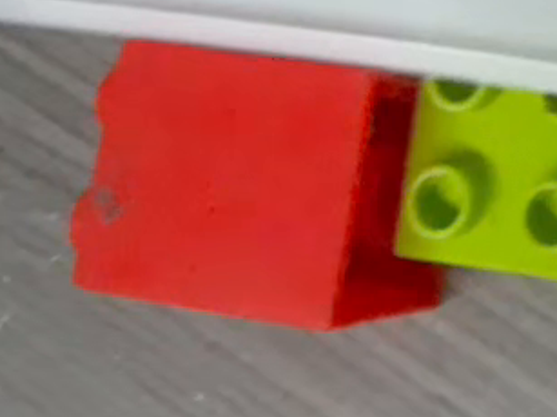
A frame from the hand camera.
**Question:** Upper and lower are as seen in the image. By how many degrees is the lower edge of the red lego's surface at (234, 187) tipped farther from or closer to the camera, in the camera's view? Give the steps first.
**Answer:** Normal (right, down, forward): (-0.52, -0.01, -0.85)
Result: Closer to the camera by 2°.

